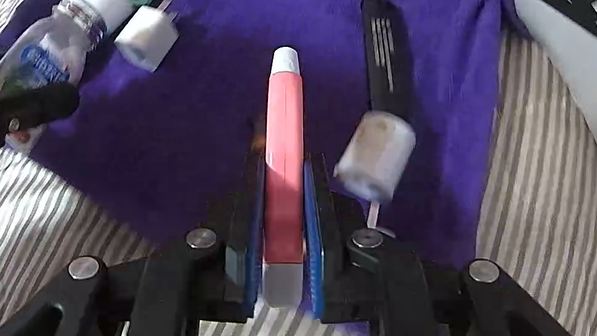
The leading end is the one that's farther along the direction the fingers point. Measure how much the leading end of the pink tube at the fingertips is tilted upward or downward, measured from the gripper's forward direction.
42° up.

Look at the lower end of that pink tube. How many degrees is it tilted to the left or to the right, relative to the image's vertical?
0°.

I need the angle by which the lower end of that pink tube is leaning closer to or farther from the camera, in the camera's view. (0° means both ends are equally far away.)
19° closer.

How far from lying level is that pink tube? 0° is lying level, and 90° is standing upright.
0°.

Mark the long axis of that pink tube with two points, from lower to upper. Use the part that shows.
<284, 309> and <285, 47>

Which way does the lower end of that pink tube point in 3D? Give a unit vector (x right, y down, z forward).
[0.01, 0.95, -0.31]

